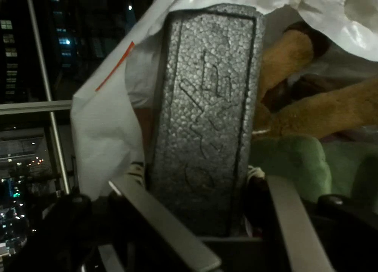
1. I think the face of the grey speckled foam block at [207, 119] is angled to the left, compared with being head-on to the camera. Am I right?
no
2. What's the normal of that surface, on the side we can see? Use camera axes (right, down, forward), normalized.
[0.23, 0.06, -0.97]
